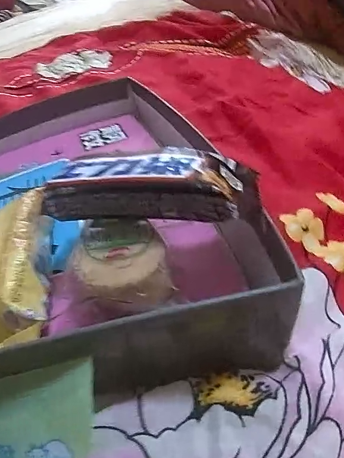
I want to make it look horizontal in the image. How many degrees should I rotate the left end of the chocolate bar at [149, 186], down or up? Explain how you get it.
Ends: left [40, 197]; right [257, 188]
Result: Turn it up by 2 deg
